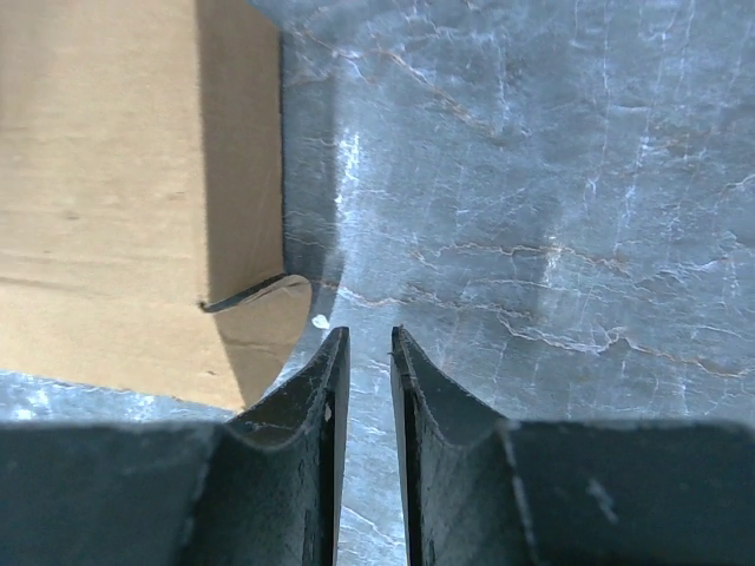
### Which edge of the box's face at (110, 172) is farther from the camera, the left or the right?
the left edge

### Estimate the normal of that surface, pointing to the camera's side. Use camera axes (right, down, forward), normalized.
(-0.26, 0.23, -0.94)

